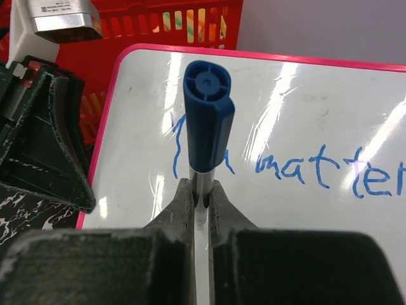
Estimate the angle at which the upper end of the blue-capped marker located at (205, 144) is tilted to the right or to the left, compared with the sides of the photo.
4 degrees right
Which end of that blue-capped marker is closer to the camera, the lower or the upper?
upper
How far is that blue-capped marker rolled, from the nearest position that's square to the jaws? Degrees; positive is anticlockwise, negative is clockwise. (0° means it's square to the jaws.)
-3
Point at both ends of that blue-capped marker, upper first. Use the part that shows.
(211, 61) and (199, 224)
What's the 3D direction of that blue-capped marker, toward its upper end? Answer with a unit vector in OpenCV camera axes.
(0.03, -0.49, -0.87)
